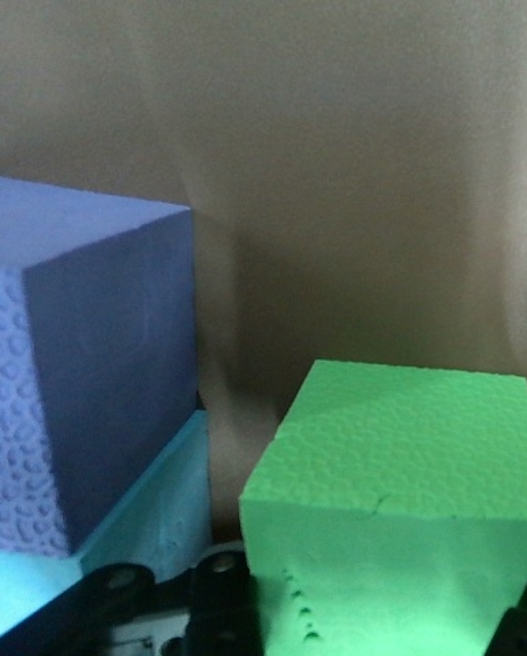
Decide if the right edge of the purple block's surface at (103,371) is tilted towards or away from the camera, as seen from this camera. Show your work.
Normal (right, down, forward): x=0.95, y=0.12, z=-0.28
Result: away
